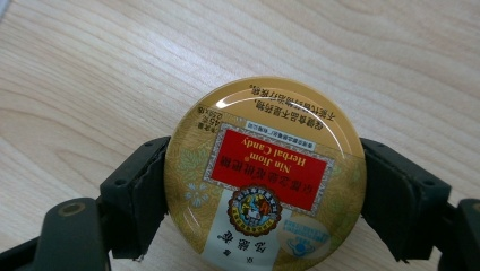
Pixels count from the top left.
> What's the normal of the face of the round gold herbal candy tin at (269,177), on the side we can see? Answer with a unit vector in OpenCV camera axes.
[-0.03, 0.04, -1.00]
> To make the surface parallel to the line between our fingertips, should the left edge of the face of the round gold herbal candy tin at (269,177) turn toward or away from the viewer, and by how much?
turn it 2 degrees toward the viewer
